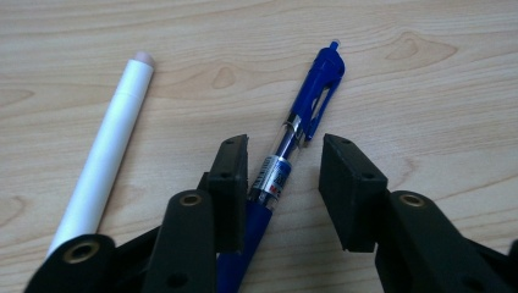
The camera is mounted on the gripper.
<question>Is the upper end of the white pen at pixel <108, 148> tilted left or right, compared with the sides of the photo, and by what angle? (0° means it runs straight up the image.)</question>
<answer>Right by 22°.</answer>
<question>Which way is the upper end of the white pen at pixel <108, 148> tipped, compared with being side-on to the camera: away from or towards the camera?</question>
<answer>Away from the camera.</answer>
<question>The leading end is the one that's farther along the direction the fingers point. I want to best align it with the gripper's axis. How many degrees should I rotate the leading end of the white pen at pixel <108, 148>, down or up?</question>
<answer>Turn it down by 45°.</answer>
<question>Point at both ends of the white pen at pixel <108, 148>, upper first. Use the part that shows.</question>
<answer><147, 53> and <64, 257></answer>
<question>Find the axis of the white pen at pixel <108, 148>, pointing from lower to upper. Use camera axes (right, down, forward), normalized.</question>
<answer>x=0.10, y=-0.89, z=0.45</answer>
